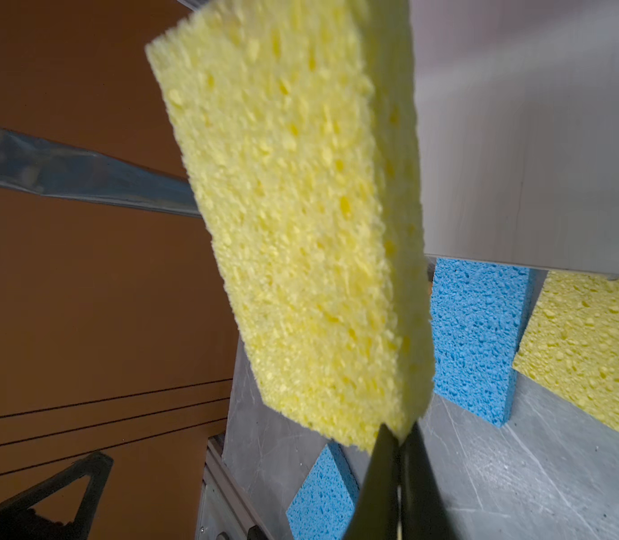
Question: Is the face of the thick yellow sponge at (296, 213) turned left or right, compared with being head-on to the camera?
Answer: left

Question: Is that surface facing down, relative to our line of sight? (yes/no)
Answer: yes

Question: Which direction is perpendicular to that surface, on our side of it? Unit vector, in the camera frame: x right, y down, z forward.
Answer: (-0.72, 0.38, -0.57)

